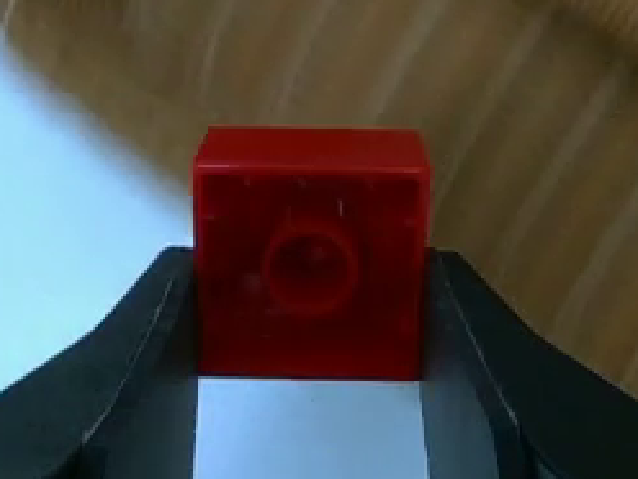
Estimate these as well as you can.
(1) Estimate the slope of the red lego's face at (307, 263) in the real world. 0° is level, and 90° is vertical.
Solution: 19°
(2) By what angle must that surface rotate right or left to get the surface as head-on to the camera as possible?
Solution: turn it 2° right
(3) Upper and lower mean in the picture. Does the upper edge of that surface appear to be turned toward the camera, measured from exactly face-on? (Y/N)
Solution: Y
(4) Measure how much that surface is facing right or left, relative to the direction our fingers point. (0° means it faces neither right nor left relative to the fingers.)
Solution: 2° left
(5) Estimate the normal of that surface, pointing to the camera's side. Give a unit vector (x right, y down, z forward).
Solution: (-0.03, 0.37, -0.93)
